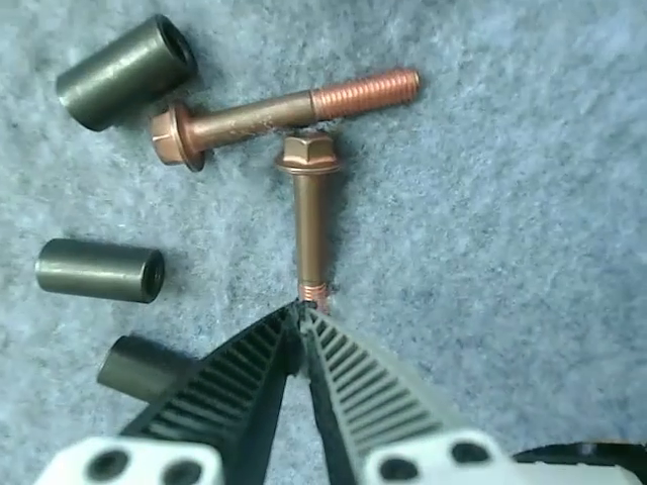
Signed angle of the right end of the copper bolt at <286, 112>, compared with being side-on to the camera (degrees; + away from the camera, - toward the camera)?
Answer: -5
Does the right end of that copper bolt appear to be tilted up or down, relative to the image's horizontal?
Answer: up
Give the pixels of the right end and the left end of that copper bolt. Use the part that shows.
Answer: <418, 80> and <153, 144>
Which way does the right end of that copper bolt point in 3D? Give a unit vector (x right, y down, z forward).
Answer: (0.97, -0.22, -0.06)
